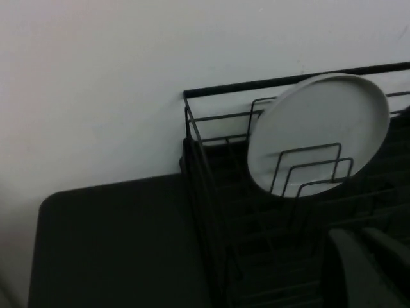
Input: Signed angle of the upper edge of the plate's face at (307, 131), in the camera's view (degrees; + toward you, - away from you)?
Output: 34
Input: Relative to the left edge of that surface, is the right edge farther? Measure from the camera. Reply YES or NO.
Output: YES
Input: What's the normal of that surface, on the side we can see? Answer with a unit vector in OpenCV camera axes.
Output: [0.17, 0.57, -0.81]
